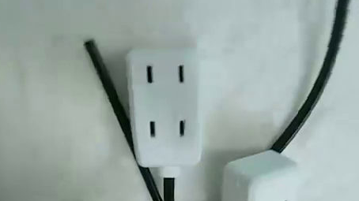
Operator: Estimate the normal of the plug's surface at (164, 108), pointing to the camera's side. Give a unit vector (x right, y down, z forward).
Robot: x=0.03, y=0.24, z=-0.97
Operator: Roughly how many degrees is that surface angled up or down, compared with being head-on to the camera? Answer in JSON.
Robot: {"direction": "down", "degrees": 15}
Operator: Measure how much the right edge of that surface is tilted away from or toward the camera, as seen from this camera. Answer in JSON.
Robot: {"direction": "none", "degrees": 0}
